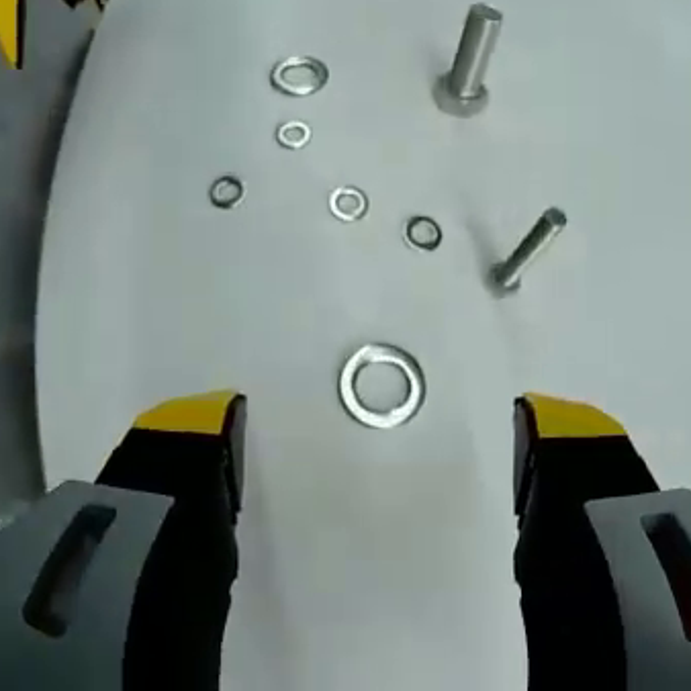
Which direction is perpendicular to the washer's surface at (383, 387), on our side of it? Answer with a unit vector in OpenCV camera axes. [0.04, -0.24, -0.97]
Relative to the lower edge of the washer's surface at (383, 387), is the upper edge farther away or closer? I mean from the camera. farther away
